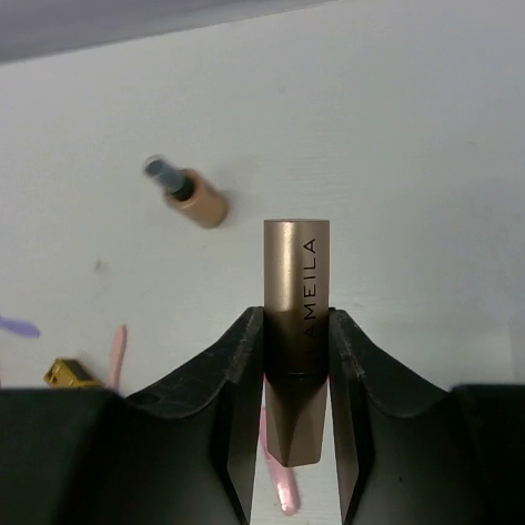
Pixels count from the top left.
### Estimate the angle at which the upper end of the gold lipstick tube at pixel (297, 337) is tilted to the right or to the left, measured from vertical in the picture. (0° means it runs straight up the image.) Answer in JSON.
{"direction": "right", "degrees": 2}

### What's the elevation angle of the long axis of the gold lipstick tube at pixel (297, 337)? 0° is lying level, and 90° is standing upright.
20°

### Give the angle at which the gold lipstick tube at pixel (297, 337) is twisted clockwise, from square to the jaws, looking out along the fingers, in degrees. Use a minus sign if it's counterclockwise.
3

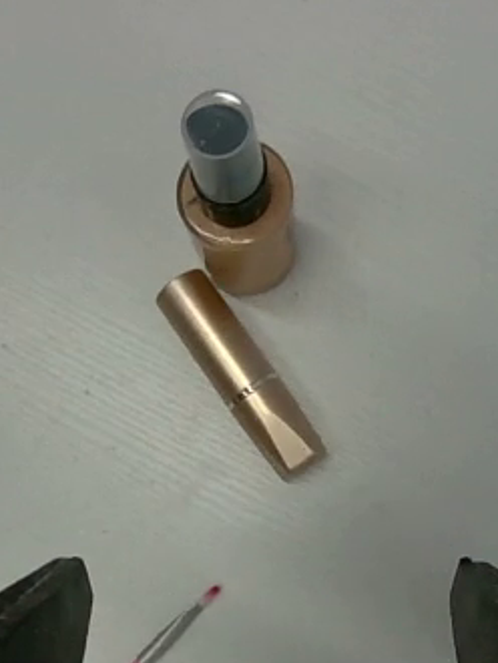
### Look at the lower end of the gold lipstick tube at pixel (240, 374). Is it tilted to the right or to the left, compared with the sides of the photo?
right

